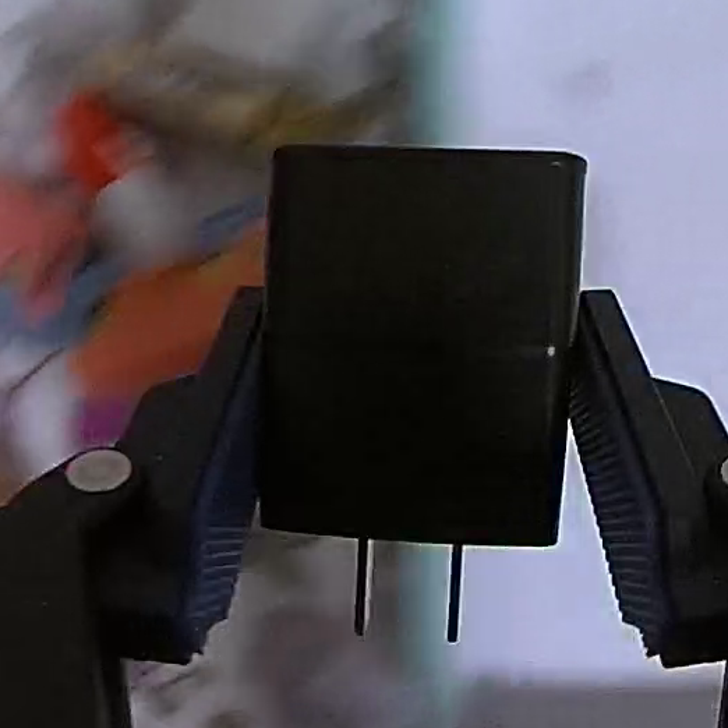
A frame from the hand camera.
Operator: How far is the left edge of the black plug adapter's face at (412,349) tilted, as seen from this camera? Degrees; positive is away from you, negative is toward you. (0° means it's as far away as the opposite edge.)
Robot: 9
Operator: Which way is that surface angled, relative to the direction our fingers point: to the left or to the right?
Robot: left
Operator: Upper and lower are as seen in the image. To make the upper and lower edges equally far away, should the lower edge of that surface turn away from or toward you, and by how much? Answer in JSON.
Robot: {"turn": "toward", "degrees": 5}
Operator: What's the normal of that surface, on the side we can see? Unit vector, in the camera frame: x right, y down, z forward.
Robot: [-0.21, 0.10, -0.97]
